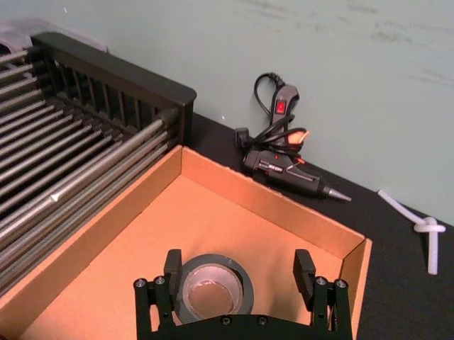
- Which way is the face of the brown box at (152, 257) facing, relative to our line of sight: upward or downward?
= upward
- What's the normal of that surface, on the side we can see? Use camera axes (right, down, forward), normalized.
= (0.15, -0.71, -0.69)
